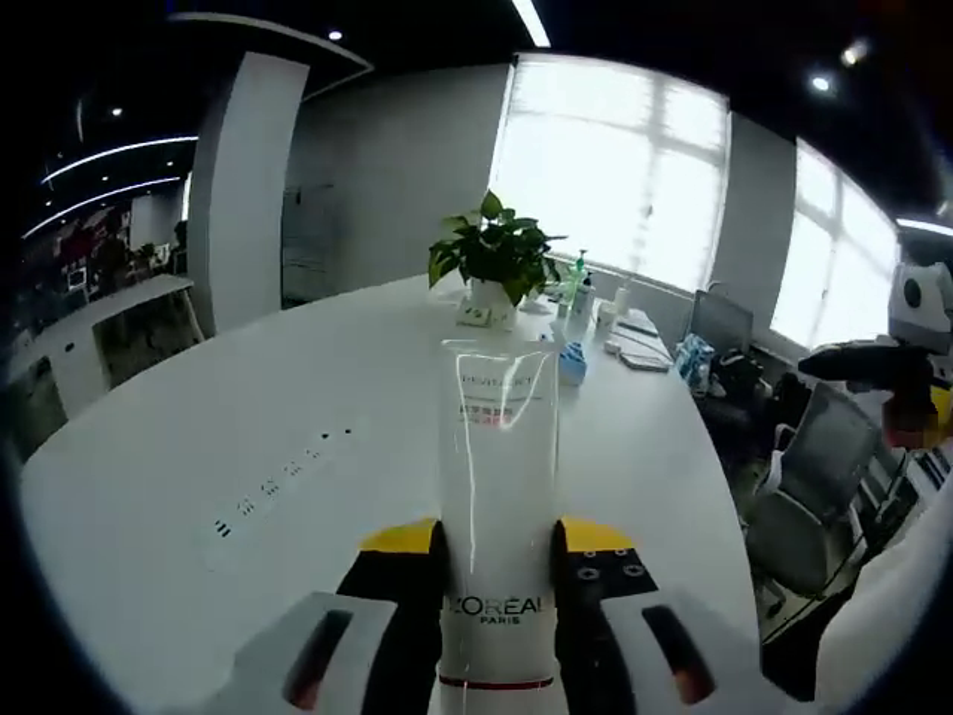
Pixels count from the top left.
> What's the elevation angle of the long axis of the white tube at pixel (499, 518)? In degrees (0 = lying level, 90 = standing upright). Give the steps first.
Ends: upper (500, 341); lower (495, 689)
Axis, lower to upper (right, down, forward): x=0.04, y=-0.87, z=0.50
Up: x=0.13, y=-0.91, z=-0.41
Result: 36 deg
